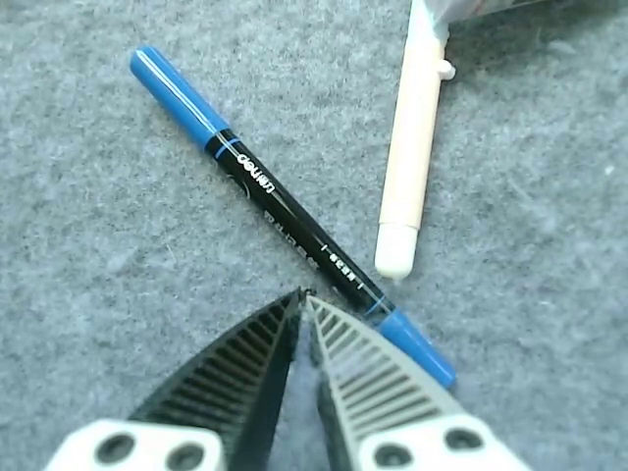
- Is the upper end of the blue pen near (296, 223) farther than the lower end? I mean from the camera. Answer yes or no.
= yes
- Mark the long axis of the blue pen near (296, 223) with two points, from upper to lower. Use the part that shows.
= (135, 51) and (448, 387)
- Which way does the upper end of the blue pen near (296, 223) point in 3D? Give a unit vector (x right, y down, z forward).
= [-0.68, -0.73, 0.12]
